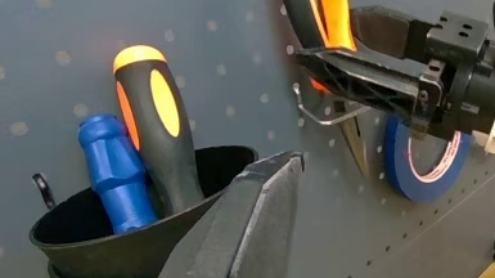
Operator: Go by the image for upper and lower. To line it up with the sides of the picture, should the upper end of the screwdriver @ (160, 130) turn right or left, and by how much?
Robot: turn it 18° right
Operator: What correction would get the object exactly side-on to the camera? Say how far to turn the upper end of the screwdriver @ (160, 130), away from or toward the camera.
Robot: turn it 10° toward the camera
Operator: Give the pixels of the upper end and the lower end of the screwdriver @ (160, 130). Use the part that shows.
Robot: (132, 46) and (186, 210)
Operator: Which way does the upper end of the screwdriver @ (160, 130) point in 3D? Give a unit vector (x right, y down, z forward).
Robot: [-0.29, -0.95, 0.11]
